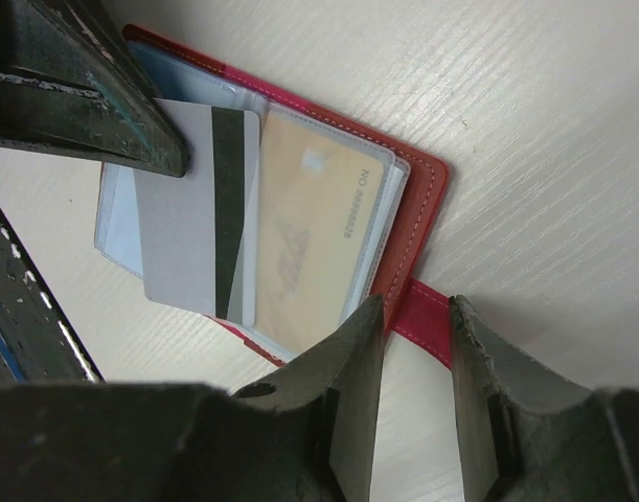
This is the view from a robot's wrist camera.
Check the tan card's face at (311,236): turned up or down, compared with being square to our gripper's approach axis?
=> up
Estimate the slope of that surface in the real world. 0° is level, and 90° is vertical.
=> 4 deg
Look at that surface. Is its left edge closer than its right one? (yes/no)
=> no
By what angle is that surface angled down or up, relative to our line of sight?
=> down by 13 deg
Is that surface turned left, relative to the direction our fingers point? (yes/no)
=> yes
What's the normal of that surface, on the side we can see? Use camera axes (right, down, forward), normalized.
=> (-0.62, 0.20, -0.76)
